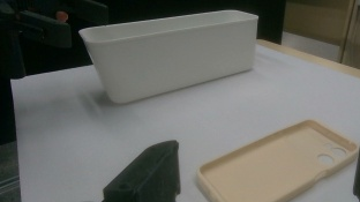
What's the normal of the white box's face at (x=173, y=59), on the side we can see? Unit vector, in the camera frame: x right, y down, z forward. [0.37, 0.37, -0.85]
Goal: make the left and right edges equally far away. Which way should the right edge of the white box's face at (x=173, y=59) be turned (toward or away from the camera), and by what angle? Turn it 21 deg toward the camera
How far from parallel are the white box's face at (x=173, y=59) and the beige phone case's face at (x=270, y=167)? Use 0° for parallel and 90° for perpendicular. 89 deg
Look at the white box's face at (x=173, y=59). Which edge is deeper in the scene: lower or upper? The lower edge
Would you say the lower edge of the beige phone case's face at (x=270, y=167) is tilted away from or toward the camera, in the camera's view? Toward the camera
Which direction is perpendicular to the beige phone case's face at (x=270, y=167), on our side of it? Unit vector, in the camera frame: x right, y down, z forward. [-0.14, -0.88, -0.46]
